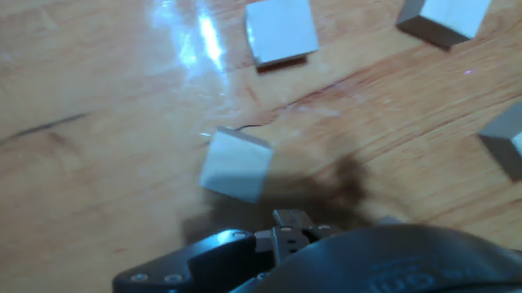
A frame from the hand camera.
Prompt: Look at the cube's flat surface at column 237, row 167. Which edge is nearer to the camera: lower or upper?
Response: Upper

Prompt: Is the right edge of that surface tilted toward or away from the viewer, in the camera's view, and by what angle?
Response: 2 deg away

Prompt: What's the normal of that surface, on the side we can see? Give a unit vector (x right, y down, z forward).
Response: x=0.08, y=0.10, z=-0.99

